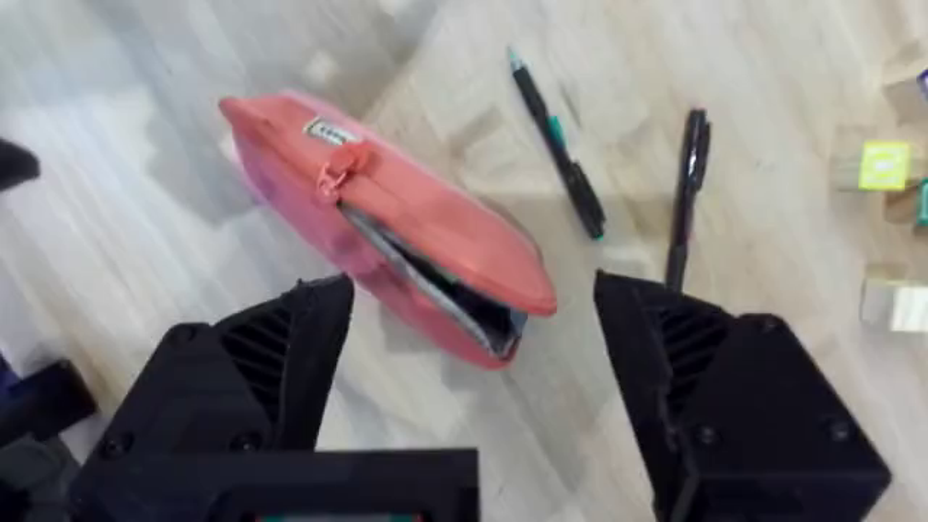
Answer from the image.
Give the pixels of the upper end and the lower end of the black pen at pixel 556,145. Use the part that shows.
508,50 and 602,237

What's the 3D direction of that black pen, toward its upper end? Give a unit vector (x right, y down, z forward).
x=-0.47, y=-0.87, z=-0.13

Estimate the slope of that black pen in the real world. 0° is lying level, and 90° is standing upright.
1 degree.

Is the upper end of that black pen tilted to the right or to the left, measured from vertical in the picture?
To the left.

